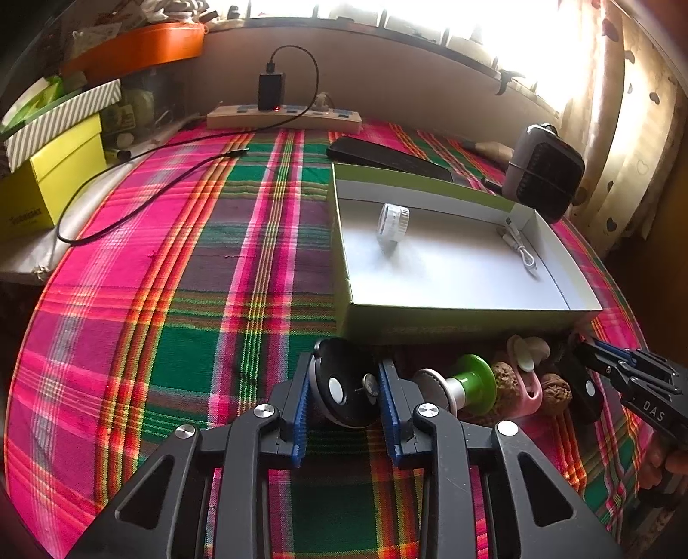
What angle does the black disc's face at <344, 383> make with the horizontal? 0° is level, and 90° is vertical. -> 29 degrees
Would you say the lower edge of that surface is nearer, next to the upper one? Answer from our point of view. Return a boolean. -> true
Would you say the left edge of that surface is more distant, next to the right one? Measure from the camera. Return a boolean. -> false
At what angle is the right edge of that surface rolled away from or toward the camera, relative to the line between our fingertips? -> away by 37 degrees
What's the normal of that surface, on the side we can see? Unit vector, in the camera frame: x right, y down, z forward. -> x=0.62, y=-0.50, z=-0.61
